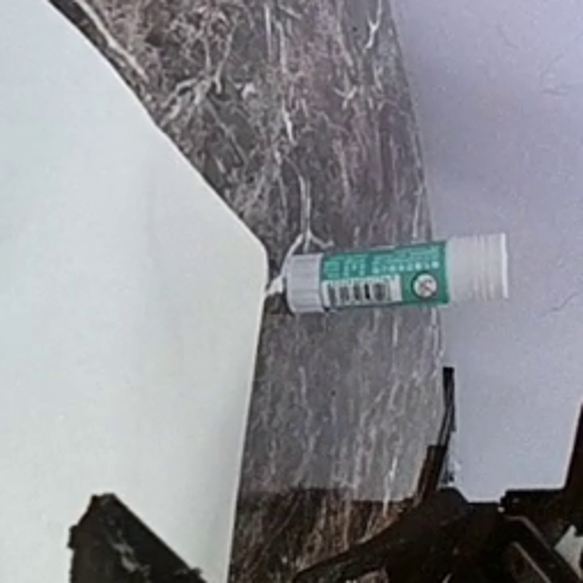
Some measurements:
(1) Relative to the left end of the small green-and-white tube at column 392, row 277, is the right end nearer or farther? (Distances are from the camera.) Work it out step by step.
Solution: Ends: right column 507, row 264; left column 276, row 287
Axis, left to right (right, down, forward): [0.96, -0.05, -0.29]
Result: Nearer
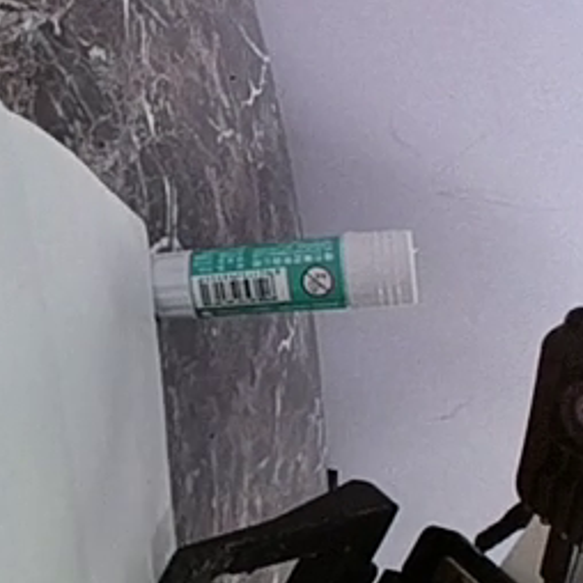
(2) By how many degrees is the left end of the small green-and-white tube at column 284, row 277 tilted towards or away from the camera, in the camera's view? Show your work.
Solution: Ends: left column 154, row 290; right column 414, row 267
Axis, right to left (right, down, forward): [-0.99, 0.09, 0.12]
Result: Away from the camera by 8 degrees
